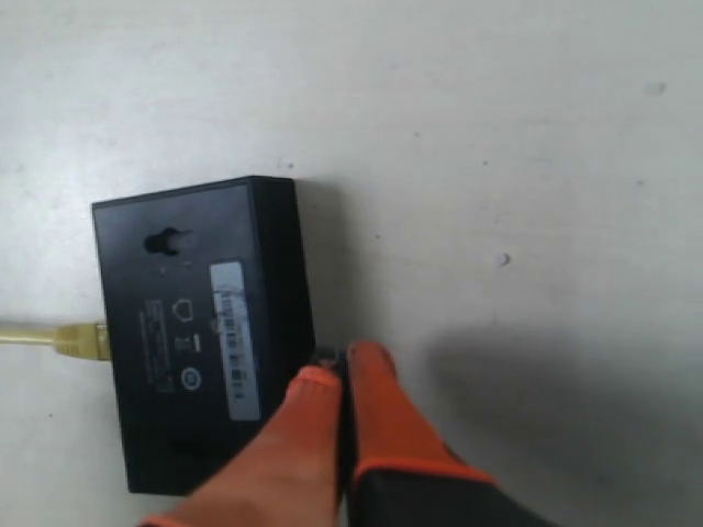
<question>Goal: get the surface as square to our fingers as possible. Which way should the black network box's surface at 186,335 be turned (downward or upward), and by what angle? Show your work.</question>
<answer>Normal (right, down, forward): x=-0.35, y=0.10, z=-0.93
Fingers: x=-0.01, y=-0.39, z=0.92
Result: Turn it 16° down</answer>
